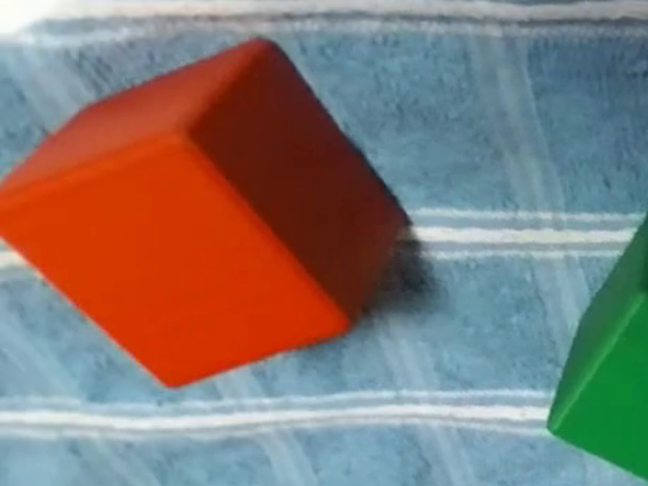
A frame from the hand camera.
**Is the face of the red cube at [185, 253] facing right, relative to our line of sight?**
No

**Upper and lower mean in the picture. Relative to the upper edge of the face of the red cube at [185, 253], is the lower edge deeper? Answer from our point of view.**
Yes

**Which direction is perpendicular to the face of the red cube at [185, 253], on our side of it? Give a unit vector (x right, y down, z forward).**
x=-0.32, y=0.52, z=-0.79

